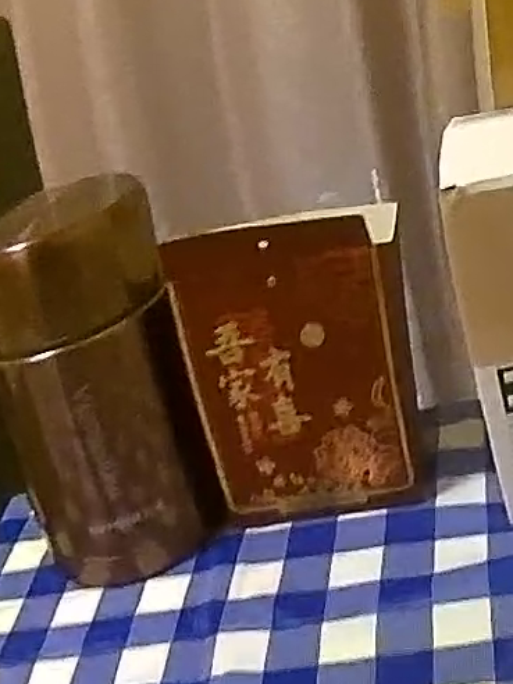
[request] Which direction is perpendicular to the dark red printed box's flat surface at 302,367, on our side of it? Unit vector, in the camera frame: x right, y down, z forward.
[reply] (-0.17, 0.43, -0.89)
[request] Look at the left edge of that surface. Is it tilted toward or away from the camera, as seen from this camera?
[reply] away from the camera
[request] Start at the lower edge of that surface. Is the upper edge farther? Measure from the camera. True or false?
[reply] false
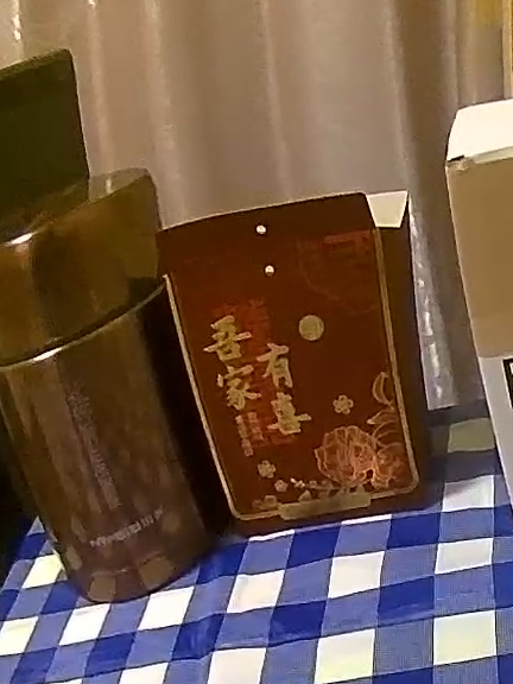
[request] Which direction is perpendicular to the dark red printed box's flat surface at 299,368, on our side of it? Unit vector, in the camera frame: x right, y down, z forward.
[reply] (-0.23, 0.40, -0.88)
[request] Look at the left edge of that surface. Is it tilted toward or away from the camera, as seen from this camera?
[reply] away from the camera
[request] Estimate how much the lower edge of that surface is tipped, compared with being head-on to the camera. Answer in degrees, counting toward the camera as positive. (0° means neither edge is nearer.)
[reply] -26
